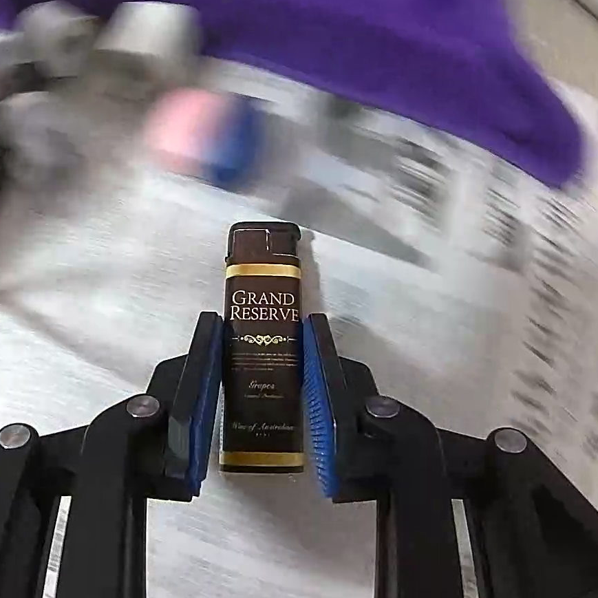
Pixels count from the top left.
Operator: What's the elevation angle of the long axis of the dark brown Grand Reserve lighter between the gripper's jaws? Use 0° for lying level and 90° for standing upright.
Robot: 0 degrees
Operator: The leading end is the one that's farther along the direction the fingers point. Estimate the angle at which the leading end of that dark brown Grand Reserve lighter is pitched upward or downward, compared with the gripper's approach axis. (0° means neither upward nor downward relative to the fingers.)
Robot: 50 degrees up
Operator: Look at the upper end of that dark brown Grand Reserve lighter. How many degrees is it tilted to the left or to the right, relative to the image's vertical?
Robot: 1 degree right
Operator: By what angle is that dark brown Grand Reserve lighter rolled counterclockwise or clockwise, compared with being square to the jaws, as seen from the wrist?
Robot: 1 degree CW
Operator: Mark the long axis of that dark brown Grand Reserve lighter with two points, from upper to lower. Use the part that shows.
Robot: 263,221 and 259,472
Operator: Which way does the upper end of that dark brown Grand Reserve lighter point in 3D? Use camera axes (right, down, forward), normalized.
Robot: [-0.01, -0.97, 0.24]
